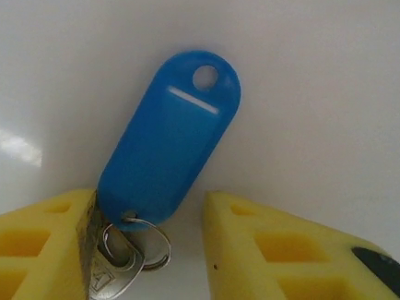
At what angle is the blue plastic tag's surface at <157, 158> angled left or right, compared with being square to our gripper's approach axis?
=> left by 2 degrees
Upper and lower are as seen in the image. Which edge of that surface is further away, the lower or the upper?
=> lower
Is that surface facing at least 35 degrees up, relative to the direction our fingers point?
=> nope
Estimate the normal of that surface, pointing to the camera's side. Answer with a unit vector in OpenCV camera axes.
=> x=0.09, y=0.37, z=-0.92
